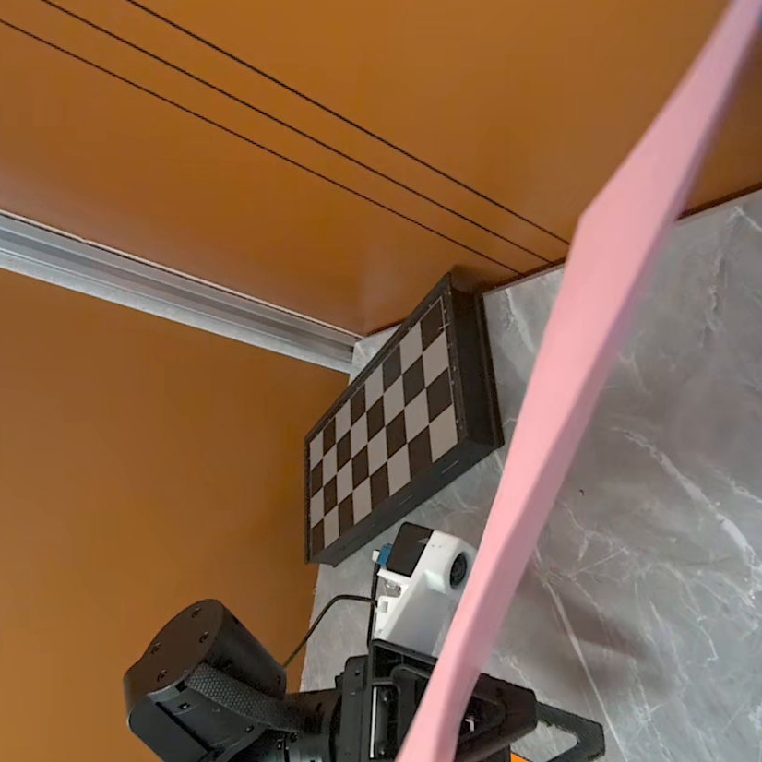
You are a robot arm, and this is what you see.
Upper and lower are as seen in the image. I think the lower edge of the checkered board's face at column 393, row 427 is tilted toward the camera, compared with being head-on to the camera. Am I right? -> Yes
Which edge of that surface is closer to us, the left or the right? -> Right
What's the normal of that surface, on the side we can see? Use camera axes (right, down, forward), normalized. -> x=-0.86, y=-0.24, z=-0.44
